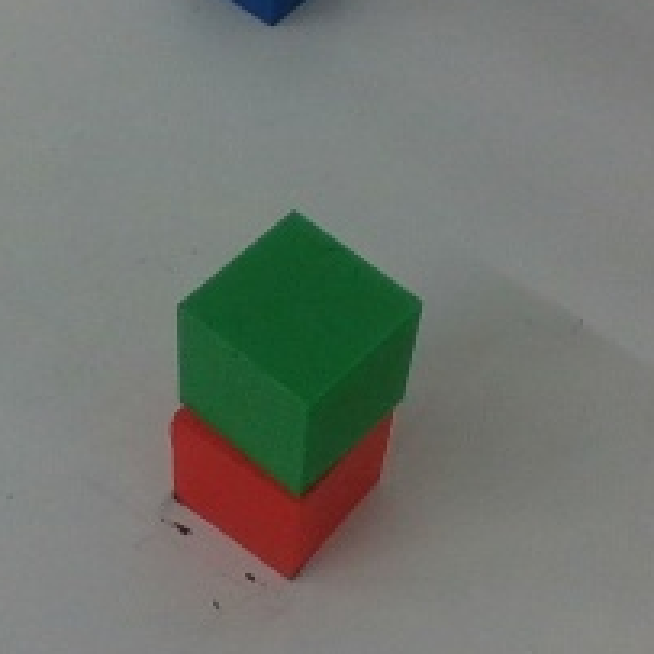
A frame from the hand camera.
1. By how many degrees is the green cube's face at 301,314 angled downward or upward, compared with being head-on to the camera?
35° upward
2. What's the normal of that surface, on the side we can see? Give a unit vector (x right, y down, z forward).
x=0.11, y=-0.56, z=-0.82
